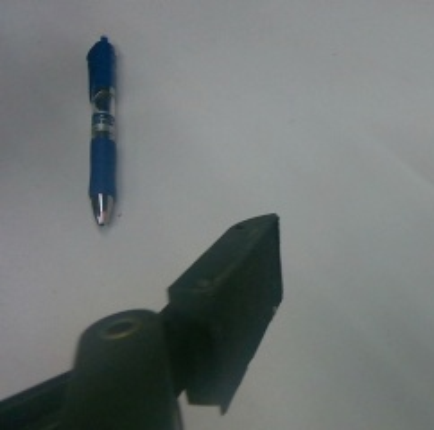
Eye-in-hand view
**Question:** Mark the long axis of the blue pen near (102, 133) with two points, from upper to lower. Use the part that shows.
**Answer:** (102, 36) and (103, 224)

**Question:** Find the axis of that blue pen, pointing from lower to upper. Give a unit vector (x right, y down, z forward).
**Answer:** [-0.13, -0.83, 0.54]

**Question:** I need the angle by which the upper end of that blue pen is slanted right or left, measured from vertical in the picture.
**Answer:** 0 degrees

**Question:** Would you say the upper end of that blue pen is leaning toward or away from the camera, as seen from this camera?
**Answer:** away from the camera

